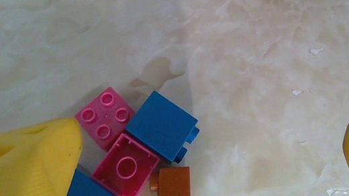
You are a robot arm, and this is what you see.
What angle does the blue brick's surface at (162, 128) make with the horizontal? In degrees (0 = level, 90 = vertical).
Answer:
0 degrees
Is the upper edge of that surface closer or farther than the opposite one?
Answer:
Farther
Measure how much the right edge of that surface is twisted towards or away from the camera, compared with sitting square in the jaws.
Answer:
9 degrees away
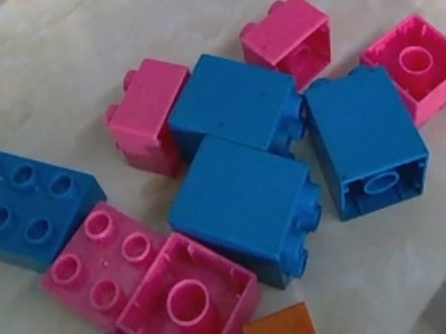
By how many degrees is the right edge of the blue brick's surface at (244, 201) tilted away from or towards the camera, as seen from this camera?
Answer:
8 degrees towards
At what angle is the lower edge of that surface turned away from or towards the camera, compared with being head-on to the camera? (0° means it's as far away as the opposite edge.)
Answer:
24 degrees towards
